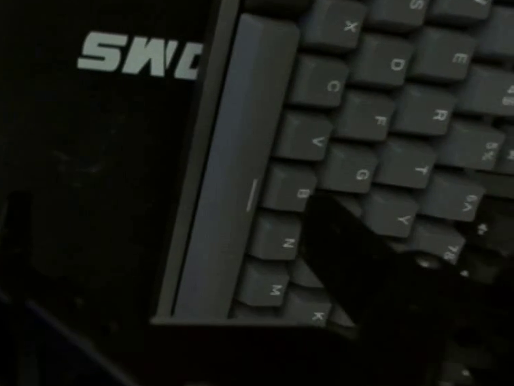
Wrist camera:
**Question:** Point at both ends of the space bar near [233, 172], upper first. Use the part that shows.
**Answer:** [271, 17] and [196, 324]

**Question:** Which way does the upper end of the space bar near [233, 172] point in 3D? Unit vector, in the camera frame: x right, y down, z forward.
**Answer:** x=0.24, y=-0.93, z=-0.28

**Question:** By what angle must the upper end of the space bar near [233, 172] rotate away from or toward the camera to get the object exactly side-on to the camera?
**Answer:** turn it away from the camera by 16 degrees

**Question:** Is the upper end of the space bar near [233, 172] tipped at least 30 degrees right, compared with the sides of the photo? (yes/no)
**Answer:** no

